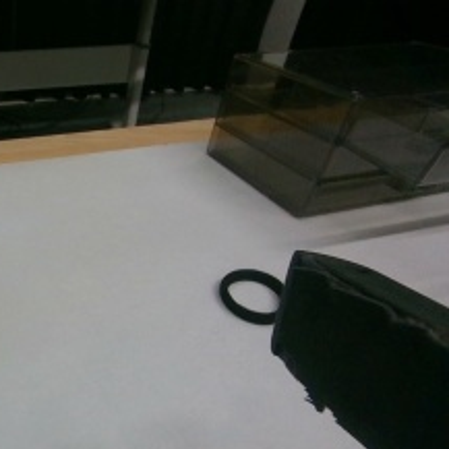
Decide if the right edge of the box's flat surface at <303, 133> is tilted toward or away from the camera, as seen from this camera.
toward the camera
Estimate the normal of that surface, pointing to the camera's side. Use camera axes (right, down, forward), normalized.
(-0.76, 0.14, -0.64)
